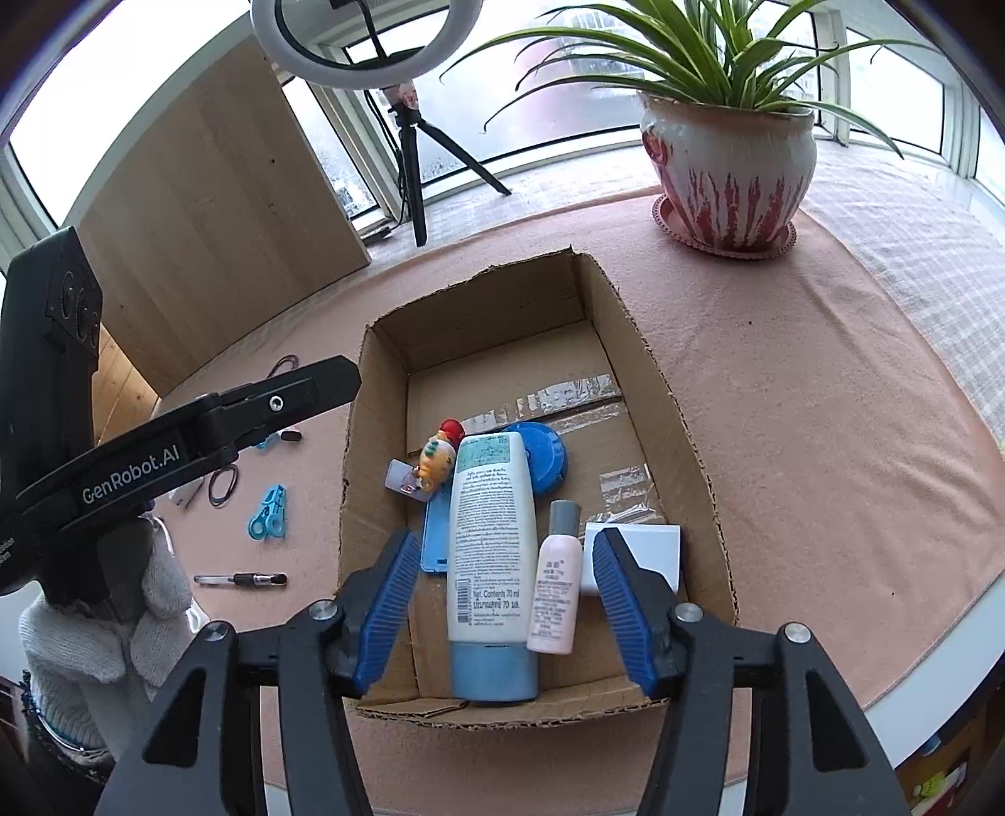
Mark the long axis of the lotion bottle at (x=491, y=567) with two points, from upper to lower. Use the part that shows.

(x=496, y=431) and (x=487, y=702)

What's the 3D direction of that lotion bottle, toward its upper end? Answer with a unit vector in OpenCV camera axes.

[0.03, -0.84, 0.54]

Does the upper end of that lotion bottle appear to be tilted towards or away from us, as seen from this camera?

away

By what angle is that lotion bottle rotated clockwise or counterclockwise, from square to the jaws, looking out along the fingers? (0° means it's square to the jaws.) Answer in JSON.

{"direction": "CW", "degrees": 2}

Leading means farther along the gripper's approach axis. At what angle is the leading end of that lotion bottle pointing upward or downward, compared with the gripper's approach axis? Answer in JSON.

{"direction": "up", "degrees": 46}

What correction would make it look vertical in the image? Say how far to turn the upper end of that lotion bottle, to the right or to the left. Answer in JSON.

{"turn": "left", "degrees": 2}

